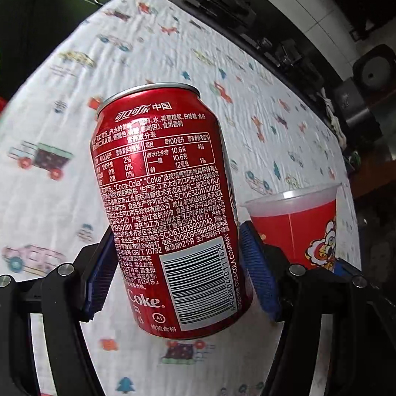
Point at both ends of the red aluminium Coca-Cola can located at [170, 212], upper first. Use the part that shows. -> [152, 83] and [193, 339]
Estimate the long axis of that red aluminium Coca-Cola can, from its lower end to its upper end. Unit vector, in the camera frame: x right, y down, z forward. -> (-0.15, -0.99, -0.07)
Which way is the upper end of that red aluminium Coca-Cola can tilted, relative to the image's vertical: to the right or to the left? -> Left.
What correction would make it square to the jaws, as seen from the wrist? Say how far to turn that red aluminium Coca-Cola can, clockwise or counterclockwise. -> Turn it 10 degrees CW.
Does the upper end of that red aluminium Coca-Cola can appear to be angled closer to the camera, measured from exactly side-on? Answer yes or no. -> Yes.
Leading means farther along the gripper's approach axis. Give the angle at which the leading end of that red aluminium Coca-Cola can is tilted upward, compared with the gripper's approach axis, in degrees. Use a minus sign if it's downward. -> 70
